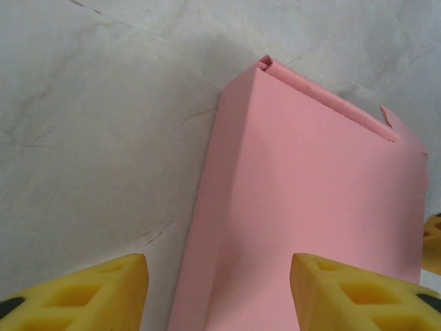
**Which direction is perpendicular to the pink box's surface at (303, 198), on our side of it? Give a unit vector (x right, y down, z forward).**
x=0.47, y=-0.08, z=-0.88

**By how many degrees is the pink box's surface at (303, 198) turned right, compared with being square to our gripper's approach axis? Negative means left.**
31

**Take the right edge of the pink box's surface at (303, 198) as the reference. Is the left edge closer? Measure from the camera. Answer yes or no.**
Yes

